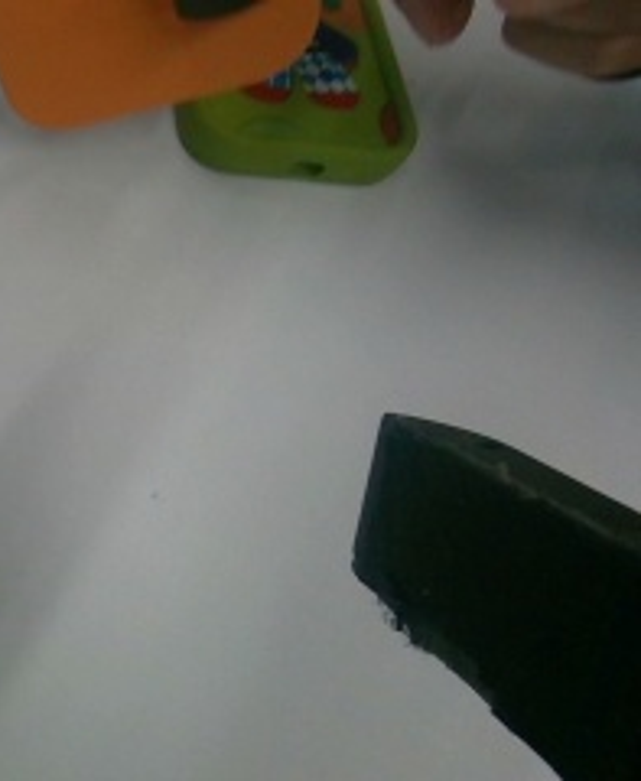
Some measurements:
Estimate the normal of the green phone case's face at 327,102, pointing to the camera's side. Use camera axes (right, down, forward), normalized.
x=0.57, y=-0.30, z=-0.77
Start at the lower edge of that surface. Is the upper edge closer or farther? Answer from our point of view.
farther
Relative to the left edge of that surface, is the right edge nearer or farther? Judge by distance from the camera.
farther
